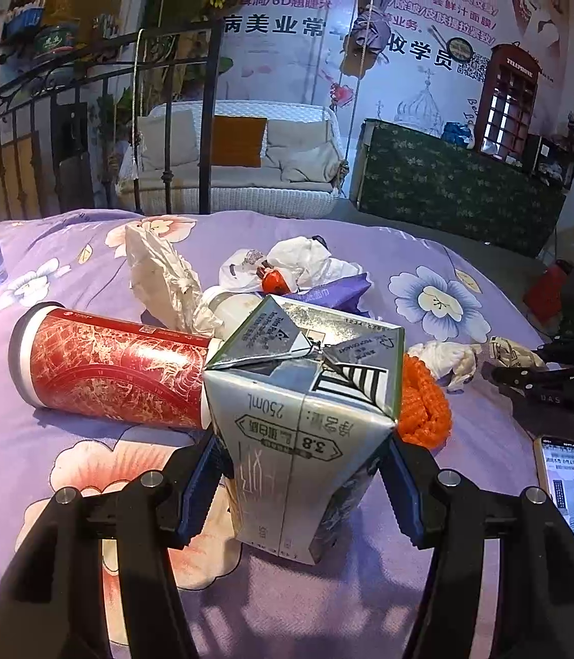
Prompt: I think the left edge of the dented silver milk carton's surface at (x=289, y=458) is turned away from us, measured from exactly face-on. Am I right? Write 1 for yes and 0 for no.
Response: 1

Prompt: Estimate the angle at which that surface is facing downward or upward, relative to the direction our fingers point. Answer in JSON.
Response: {"direction": "down", "degrees": 13}

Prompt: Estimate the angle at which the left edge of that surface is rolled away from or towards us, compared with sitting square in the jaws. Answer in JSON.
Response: {"direction": "away", "degrees": 16}

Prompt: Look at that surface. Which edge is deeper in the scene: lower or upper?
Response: lower

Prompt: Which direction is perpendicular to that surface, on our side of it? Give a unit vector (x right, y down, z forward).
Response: (-0.31, 0.42, -0.85)

